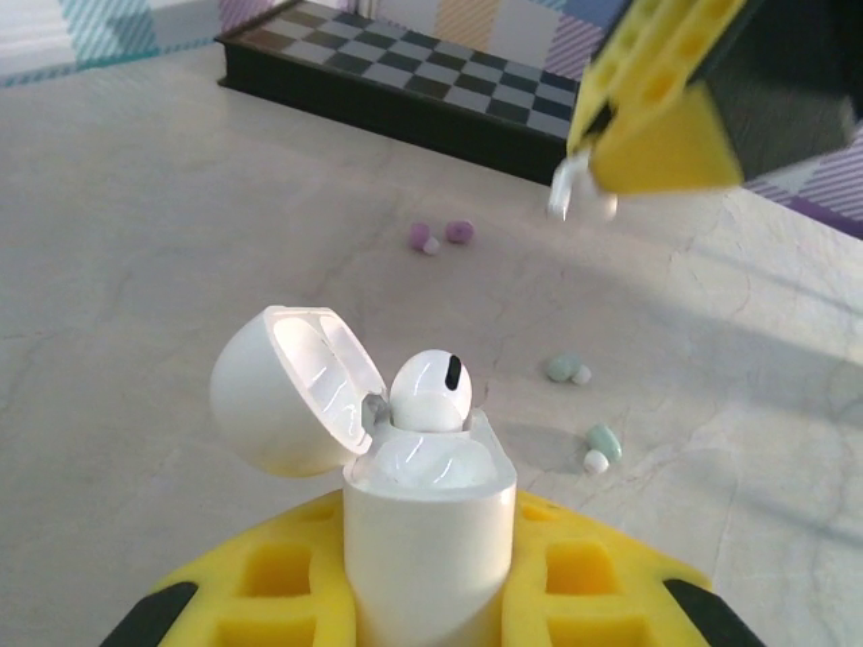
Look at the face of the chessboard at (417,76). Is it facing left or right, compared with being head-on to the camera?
Right
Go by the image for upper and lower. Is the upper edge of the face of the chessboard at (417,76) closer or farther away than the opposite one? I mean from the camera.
Farther away
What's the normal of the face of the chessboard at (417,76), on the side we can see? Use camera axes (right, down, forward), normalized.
[0.20, -0.68, -0.70]
